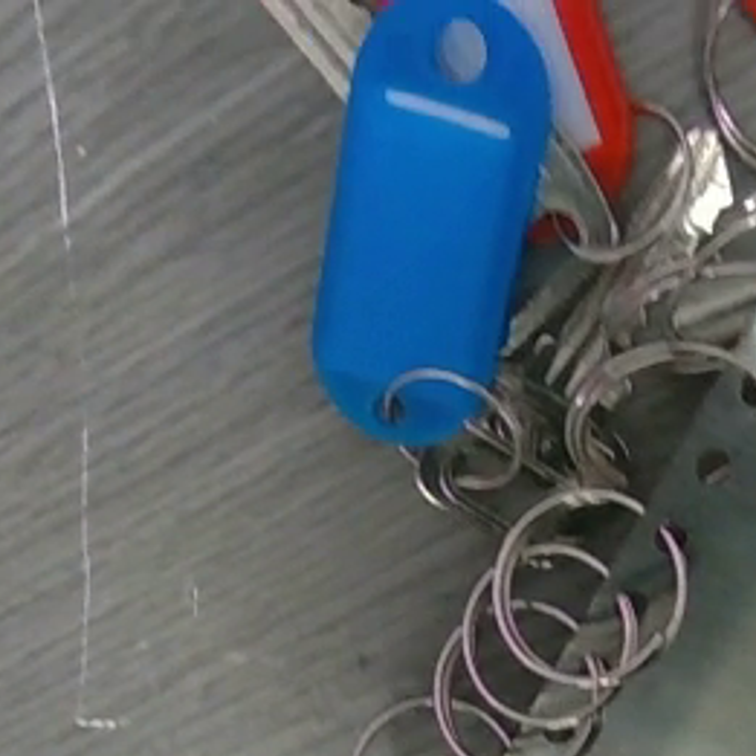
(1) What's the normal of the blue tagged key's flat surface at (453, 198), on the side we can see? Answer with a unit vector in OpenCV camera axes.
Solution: (-0.25, 0.12, -0.96)
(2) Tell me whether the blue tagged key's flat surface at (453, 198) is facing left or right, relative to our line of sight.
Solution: Left.
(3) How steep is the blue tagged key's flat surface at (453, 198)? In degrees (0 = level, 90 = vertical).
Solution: 2 degrees.
